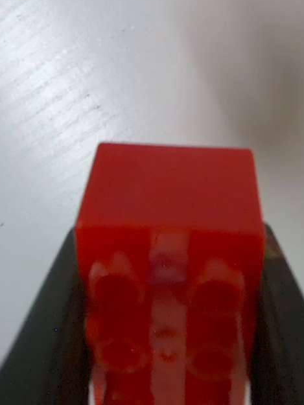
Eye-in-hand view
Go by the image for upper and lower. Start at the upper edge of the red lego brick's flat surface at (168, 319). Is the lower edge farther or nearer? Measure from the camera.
farther
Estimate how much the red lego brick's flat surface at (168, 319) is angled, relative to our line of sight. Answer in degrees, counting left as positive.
4
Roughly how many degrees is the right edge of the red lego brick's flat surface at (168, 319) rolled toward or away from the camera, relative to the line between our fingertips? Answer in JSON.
{"direction": "toward", "degrees": 3}
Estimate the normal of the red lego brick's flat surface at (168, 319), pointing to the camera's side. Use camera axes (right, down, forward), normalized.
(-0.08, 0.52, -0.85)
